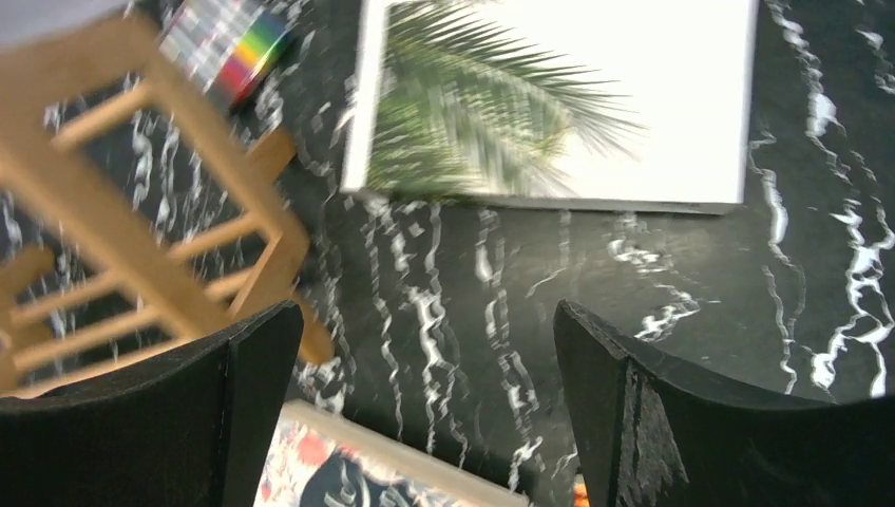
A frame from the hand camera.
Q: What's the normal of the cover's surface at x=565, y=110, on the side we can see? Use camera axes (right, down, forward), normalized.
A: (-0.33, -0.10, -0.94)
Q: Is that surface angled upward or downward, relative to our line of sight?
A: up
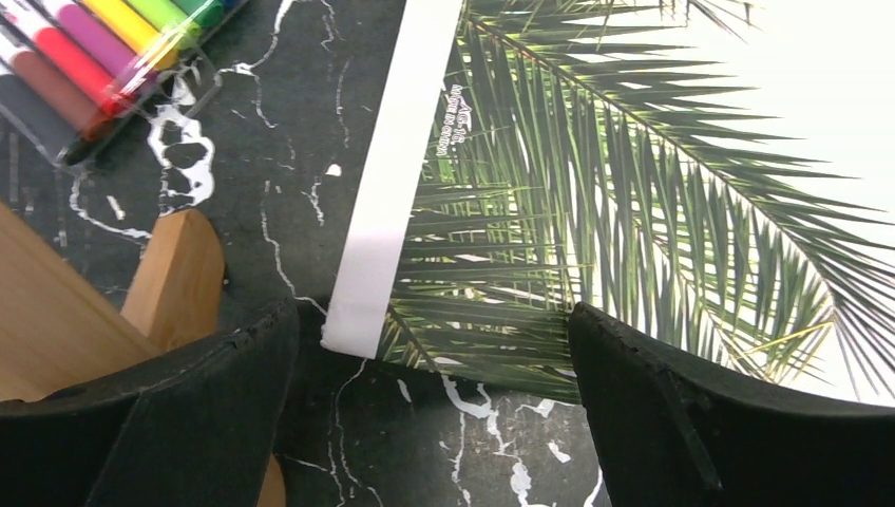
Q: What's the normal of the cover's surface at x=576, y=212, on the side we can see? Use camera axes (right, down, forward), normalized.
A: (0.04, -0.06, -1.00)
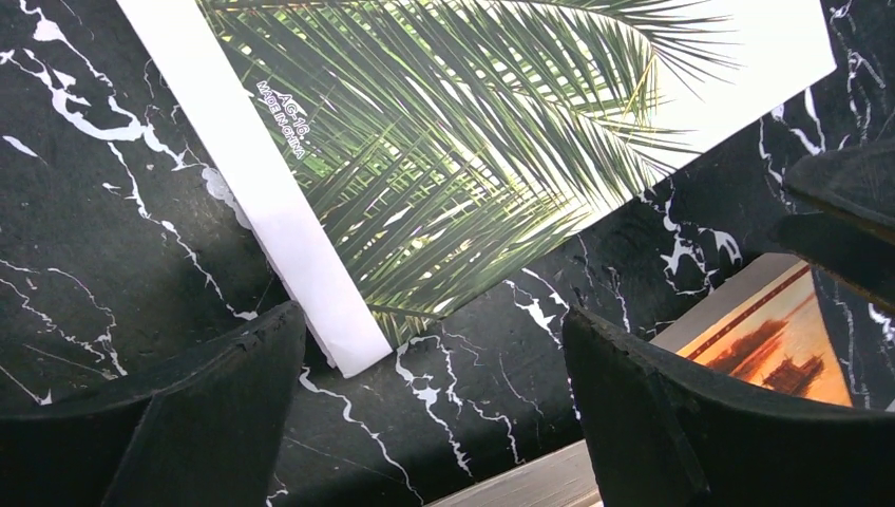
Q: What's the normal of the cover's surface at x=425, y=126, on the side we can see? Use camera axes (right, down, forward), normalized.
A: (0.33, 0.07, -0.94)
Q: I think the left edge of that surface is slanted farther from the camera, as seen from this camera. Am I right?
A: no
